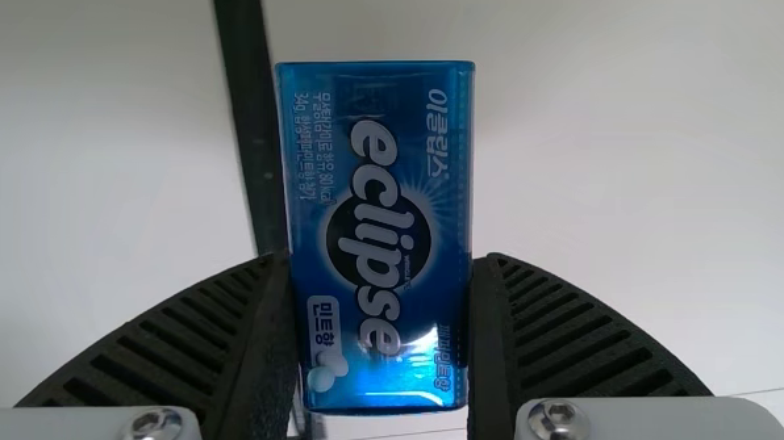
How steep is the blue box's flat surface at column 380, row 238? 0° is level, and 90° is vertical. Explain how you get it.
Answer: Normal (right, down, forward): (-0.05, 0.21, -0.98)
Up: (0.01, 0.19, -0.98)
Result: 4 degrees
